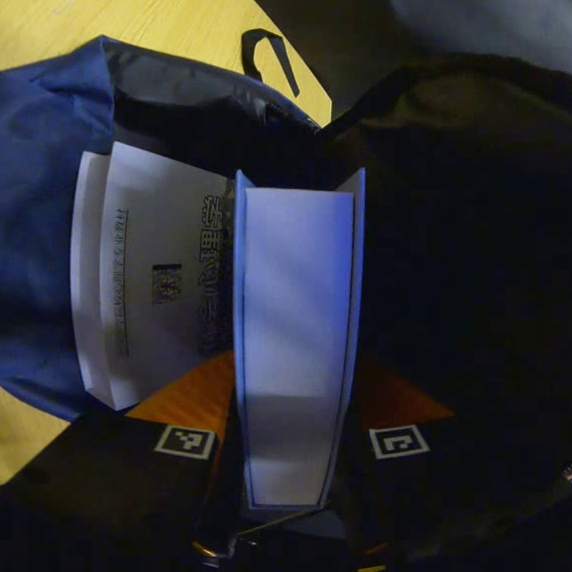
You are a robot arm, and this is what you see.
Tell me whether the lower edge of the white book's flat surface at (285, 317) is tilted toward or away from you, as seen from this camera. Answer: Away
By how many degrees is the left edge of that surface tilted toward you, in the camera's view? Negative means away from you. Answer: -3
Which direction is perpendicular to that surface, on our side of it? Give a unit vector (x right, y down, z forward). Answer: [-0.05, 0.21, -0.98]
